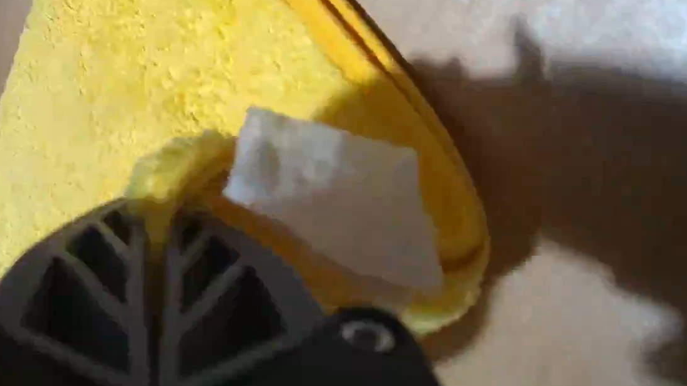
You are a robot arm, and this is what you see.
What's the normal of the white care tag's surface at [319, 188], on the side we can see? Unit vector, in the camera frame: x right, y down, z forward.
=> [0.21, -0.29, -0.93]
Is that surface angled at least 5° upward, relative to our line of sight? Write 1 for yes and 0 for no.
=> 1
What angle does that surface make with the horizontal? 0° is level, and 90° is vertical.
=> 60°
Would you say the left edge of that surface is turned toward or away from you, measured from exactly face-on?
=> toward
